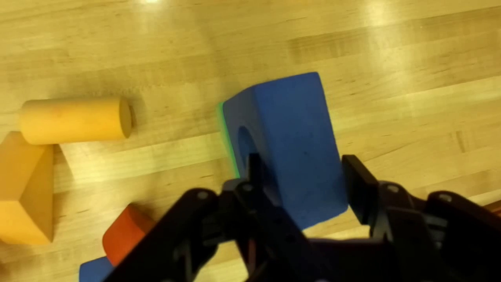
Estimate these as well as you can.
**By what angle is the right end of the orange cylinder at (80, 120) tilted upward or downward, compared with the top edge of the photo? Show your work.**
Ends: right (131, 116); left (20, 126)
Result: 5 degrees upward.

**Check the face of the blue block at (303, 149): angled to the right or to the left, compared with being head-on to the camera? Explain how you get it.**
Normal (right, down, forward): [0.23, -0.07, -0.97]
Result: To the right.

